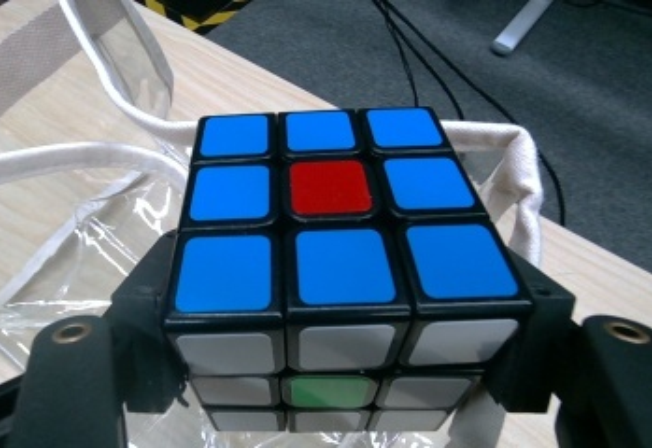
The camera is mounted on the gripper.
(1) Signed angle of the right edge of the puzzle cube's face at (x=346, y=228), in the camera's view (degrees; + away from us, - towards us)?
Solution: 6
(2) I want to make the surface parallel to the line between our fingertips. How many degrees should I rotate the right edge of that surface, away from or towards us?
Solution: turn it away from us by 2°
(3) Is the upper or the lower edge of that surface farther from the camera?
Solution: upper
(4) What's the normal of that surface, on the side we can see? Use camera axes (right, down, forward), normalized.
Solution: [0.05, -0.63, -0.77]
